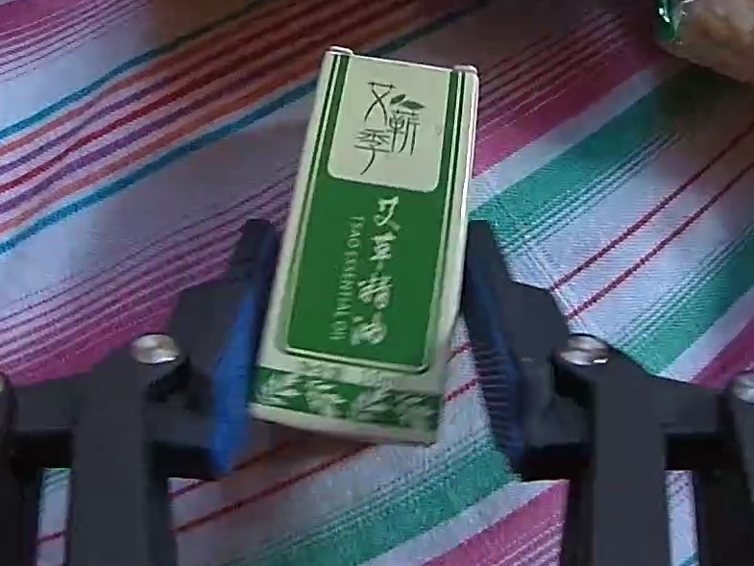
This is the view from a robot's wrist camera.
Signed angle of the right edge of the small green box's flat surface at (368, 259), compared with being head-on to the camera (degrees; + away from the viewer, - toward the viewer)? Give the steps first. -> Normal (right, down, forward): x=0.04, y=-0.16, z=-0.99
Result: 1
